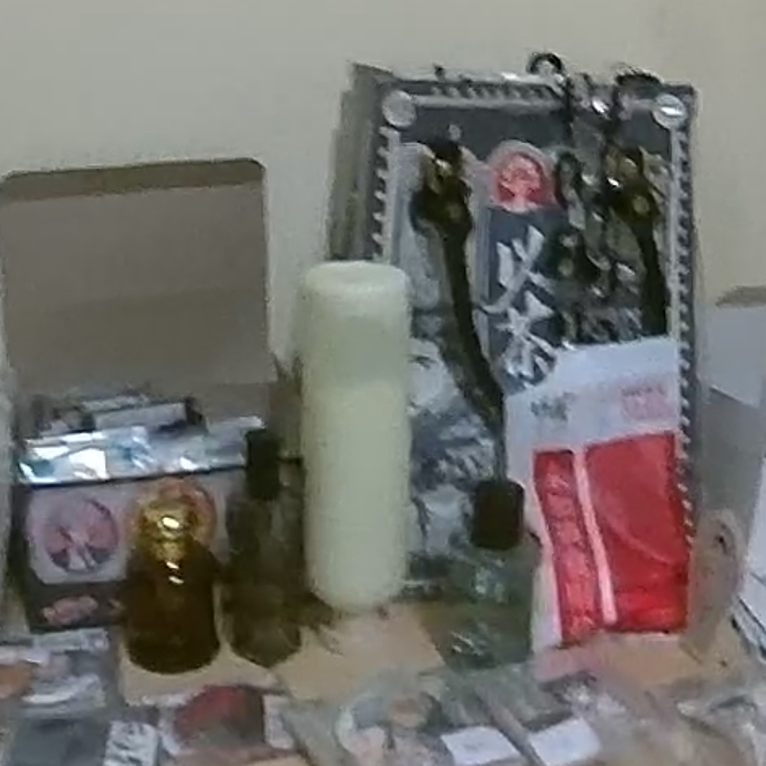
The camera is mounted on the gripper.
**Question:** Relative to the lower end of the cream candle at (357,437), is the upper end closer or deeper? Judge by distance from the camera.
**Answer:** closer

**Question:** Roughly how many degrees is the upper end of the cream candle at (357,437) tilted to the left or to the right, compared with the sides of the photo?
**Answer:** 1° left

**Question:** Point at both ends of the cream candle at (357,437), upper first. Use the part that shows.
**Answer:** (353,260) and (358,615)

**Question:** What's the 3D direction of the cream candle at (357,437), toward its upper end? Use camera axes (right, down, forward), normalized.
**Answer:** [-0.01, -0.95, -0.32]

